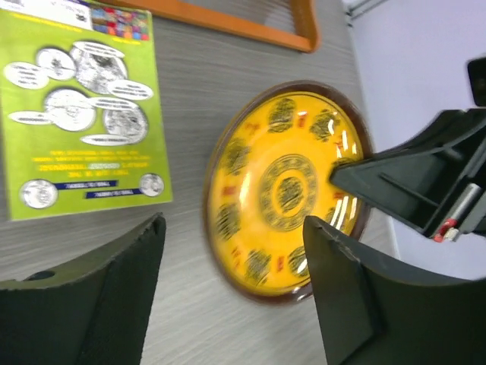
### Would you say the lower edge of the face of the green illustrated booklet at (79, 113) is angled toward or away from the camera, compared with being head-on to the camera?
Toward the camera

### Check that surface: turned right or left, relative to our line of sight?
Right

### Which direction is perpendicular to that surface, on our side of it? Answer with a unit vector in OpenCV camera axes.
x=0.64, y=-0.15, z=-0.75

